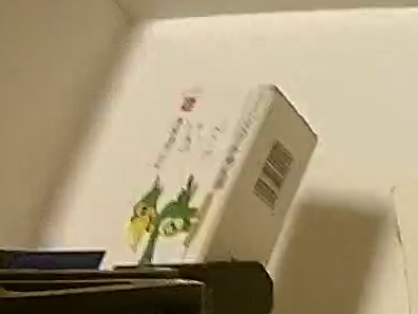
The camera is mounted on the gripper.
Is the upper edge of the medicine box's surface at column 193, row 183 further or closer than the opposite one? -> Further.
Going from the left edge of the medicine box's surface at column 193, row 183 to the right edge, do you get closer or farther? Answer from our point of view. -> Closer.
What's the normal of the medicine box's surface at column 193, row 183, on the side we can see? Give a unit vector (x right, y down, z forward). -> [-0.56, -0.55, -0.62]
